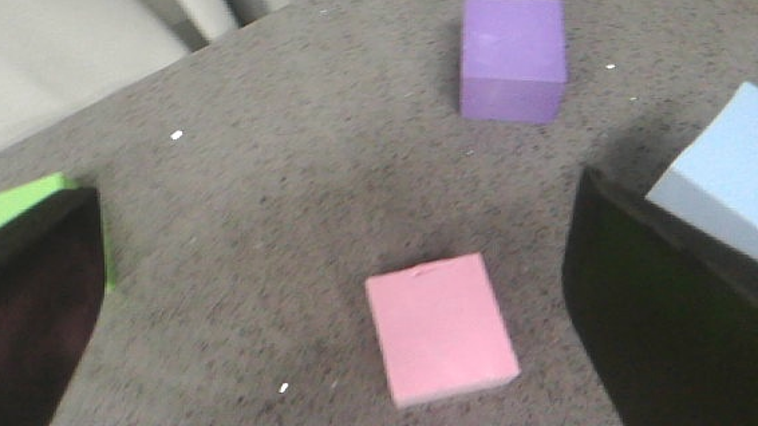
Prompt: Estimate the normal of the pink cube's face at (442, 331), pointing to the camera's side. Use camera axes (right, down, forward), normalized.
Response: (-0.06, -0.30, -0.95)

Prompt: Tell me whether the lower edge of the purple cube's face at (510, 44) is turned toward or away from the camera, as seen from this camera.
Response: toward the camera

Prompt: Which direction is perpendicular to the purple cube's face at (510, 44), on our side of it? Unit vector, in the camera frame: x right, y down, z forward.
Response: (-0.06, -0.29, -0.95)

